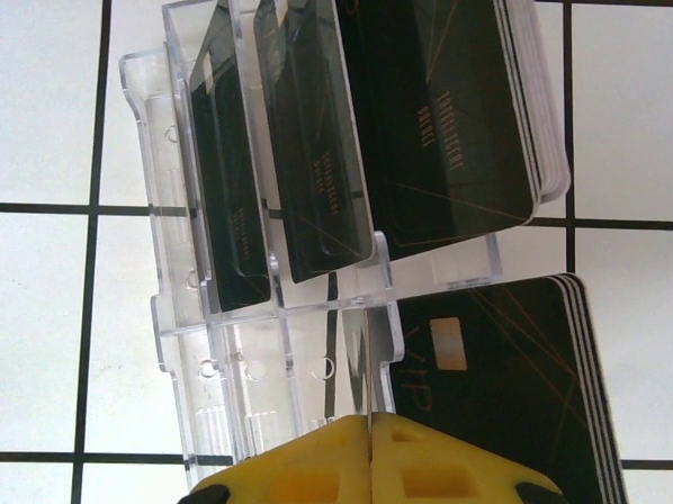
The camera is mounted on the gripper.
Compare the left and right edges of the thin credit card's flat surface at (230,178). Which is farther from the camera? the left edge
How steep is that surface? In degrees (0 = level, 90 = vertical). 48°
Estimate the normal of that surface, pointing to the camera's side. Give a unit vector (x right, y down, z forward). [-0.75, 0.04, -0.66]
